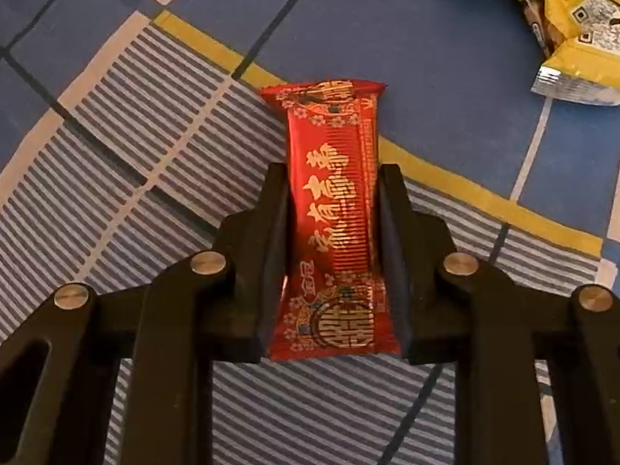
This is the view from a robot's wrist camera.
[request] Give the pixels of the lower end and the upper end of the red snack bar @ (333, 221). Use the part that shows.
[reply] (334, 359) and (331, 81)
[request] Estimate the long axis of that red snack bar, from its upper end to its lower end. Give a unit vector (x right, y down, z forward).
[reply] (0.00, 1.00, 0.01)
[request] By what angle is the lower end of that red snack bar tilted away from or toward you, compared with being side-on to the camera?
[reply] 1 degree toward me
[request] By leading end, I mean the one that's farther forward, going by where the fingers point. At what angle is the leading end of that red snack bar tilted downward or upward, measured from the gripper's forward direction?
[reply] 53 degrees upward
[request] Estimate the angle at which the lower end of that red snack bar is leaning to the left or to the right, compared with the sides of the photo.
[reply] 1 degree to the right
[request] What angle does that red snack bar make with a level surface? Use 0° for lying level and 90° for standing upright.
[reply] 8 degrees
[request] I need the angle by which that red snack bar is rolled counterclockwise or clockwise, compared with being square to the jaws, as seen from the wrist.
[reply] 1 degree counterclockwise
